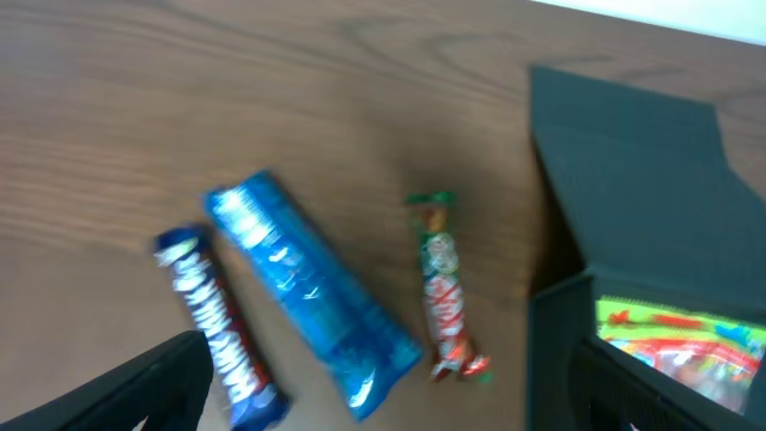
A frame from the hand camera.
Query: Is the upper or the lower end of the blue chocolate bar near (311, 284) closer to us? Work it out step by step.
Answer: Ends: upper (231, 178); lower (392, 392)
Axis, lower to upper (right, down, forward): [-0.62, -0.77, 0.16]
Result: lower
